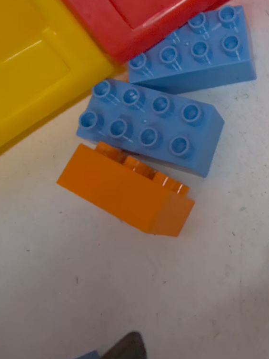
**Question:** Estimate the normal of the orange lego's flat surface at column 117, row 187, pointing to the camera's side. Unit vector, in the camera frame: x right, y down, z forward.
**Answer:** x=-0.49, y=-0.21, z=-0.85

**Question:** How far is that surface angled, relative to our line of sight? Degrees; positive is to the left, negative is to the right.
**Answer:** 32

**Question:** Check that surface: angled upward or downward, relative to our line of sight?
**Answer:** Up.

